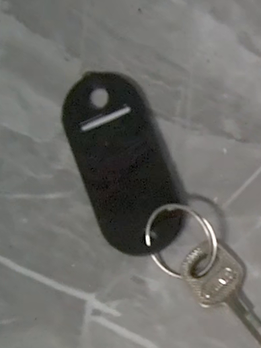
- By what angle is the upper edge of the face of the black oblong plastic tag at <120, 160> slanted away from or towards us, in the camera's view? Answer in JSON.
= {"direction": "away", "degrees": 28}
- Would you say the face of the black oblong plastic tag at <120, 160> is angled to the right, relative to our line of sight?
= no
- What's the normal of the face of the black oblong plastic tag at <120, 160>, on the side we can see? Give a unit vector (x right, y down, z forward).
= [-0.36, -0.41, -0.84]
